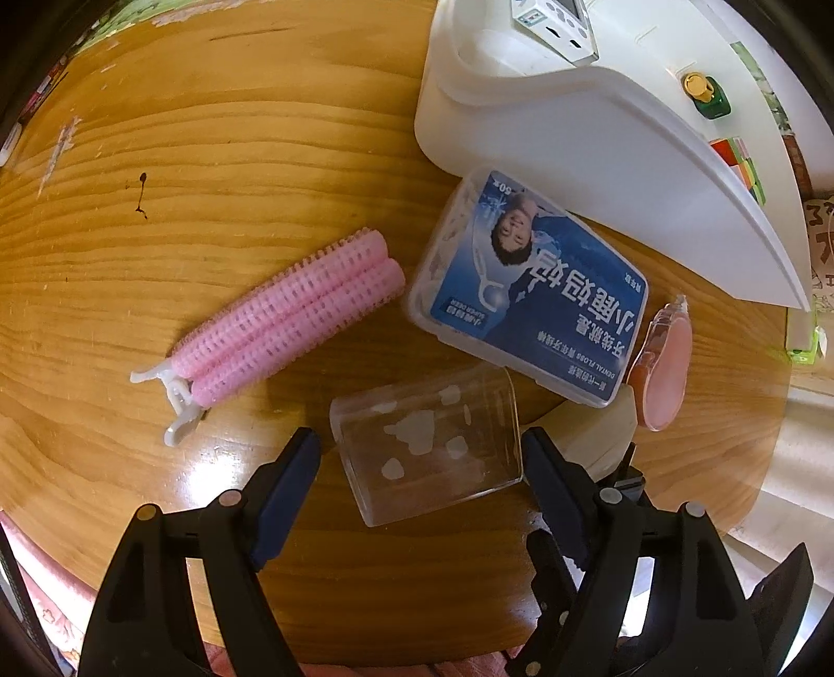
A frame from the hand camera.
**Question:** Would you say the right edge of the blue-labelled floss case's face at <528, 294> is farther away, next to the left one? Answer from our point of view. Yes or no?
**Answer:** Yes.

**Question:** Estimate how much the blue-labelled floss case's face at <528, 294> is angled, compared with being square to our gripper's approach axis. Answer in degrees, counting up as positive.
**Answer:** 9

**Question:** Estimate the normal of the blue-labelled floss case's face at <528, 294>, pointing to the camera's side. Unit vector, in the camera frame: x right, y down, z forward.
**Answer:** [0.19, 0.09, -0.98]

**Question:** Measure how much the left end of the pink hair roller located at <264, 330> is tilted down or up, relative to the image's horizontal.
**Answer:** Down by 33°.

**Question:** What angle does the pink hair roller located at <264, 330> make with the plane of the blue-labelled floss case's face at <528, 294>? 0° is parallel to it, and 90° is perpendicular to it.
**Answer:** 2°.

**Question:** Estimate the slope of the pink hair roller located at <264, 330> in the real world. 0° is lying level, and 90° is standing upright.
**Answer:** 1°.

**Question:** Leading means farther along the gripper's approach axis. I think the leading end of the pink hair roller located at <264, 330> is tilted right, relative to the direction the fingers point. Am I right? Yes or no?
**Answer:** Yes.

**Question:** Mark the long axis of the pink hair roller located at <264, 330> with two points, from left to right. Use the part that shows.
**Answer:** <145, 416> and <394, 255>

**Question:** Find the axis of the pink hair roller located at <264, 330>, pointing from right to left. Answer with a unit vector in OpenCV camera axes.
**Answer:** [-0.85, 0.50, -0.16]

